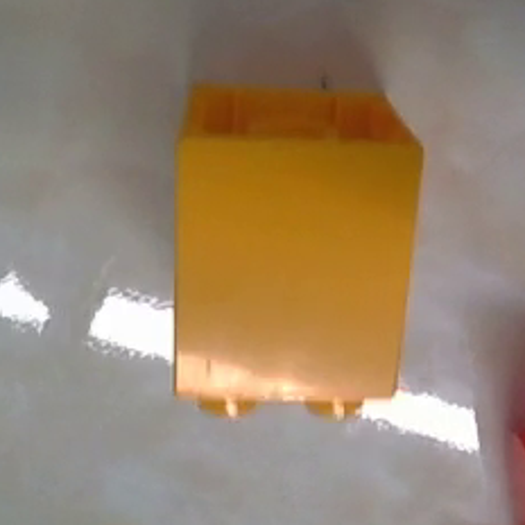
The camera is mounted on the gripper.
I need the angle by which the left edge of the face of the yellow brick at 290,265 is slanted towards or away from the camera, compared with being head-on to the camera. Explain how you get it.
Normal (right, down, forward): (0.02, 0.37, -0.93)
Result: Towards the camera by 3 deg
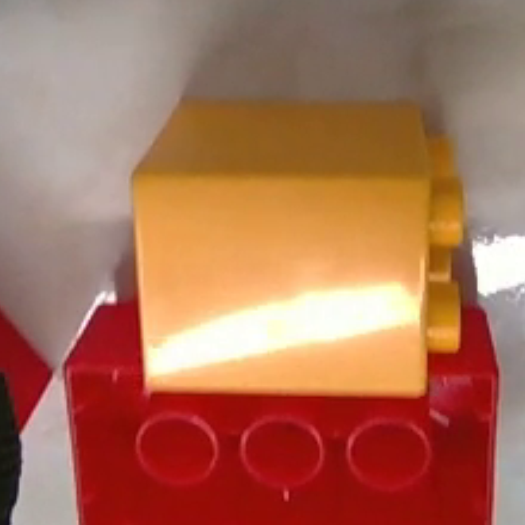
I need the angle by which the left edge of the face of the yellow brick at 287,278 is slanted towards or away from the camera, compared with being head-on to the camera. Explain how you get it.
Normal (right, down, forward): (-0.11, 0.44, -0.89)
Result: Away from the camera by 5 deg
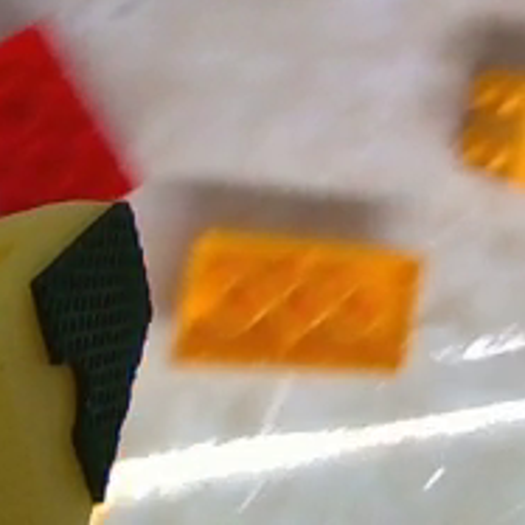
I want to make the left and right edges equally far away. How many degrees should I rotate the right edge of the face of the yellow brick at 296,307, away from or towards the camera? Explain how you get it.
Normal (right, down, forward): (0.27, 0.21, -0.94)
Result: Turn it towards the camera by 18 deg
